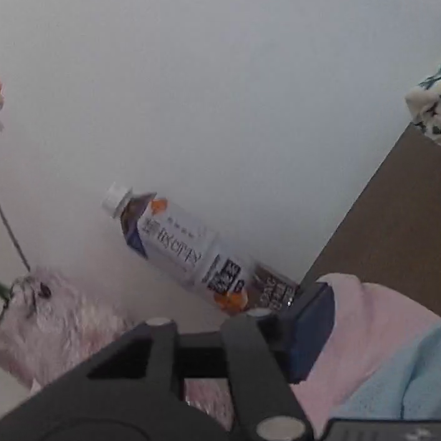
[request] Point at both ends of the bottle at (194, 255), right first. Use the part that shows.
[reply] (285, 313) and (107, 192)
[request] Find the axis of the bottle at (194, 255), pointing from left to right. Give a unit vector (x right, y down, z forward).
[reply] [0.83, 0.56, 0.10]
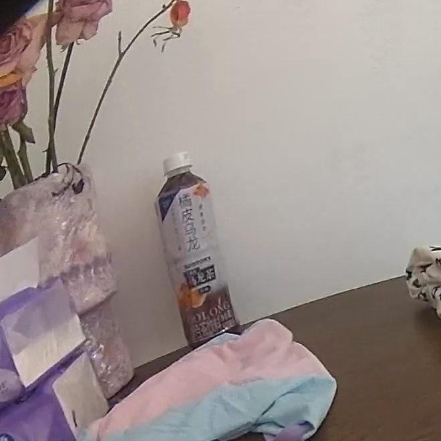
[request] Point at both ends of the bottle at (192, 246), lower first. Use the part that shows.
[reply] (212, 340) and (179, 153)
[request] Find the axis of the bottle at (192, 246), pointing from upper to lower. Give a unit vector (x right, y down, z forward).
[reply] [0.22, 0.98, 0.00]
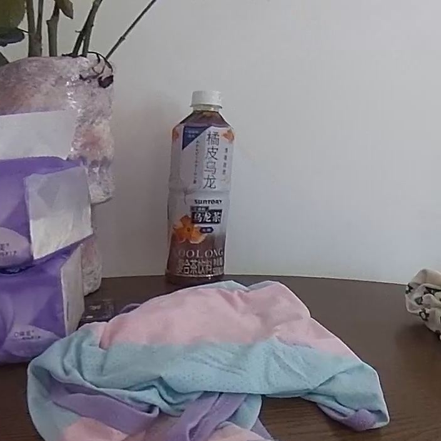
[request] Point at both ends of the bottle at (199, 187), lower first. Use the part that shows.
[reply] (194, 285) and (207, 91)
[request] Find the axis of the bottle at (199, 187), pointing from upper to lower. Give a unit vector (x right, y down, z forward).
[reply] [-0.06, 0.99, 0.11]
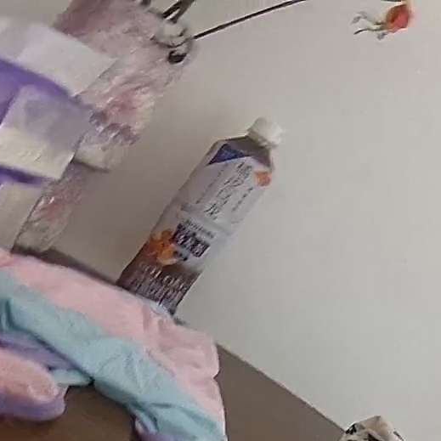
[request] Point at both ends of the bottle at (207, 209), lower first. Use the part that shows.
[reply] (146, 302) and (272, 121)
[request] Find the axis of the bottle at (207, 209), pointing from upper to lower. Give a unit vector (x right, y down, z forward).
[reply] [-0.54, 0.84, 0.01]
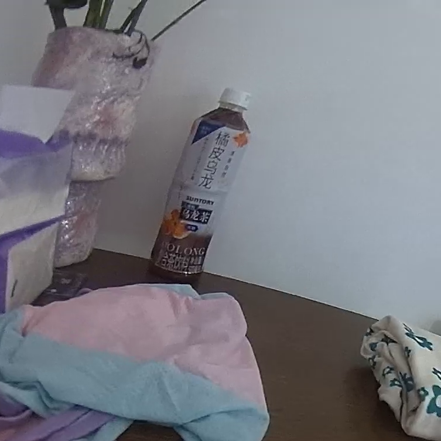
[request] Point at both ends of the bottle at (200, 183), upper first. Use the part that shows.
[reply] (236, 89) and (173, 280)
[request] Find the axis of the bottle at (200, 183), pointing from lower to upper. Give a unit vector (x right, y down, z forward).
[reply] [0.27, -0.95, -0.18]
